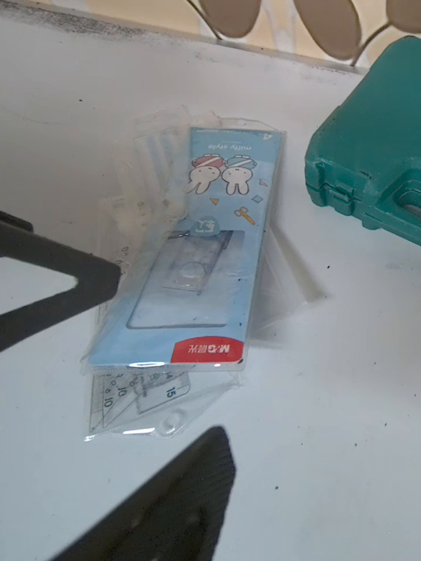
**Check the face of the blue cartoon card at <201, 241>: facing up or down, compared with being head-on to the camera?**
Up

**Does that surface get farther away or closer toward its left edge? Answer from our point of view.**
Farther away

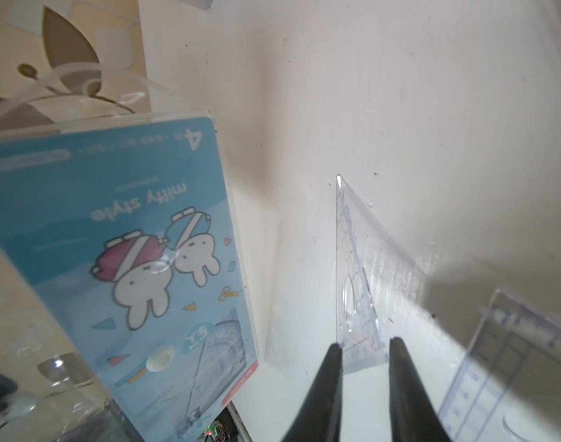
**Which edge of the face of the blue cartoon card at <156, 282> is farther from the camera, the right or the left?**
Right

